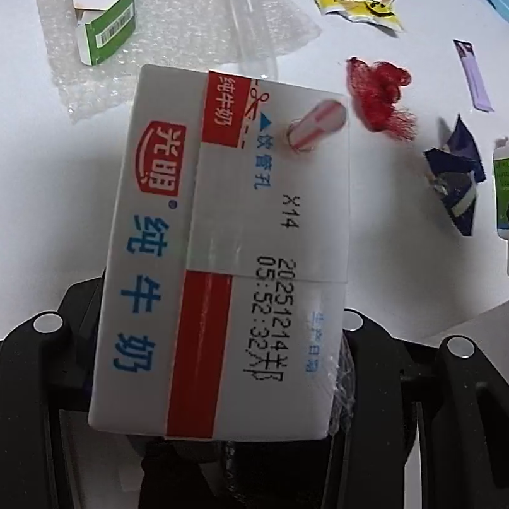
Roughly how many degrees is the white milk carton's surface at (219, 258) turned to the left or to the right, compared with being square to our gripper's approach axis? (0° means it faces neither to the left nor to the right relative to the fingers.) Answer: To the right by 3 deg.
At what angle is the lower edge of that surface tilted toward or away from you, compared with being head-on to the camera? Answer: Toward me by 2 deg.
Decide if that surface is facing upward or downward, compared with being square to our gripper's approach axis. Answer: Upward.
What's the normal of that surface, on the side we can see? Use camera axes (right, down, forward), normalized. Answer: x=0.21, y=-0.05, z=-0.98
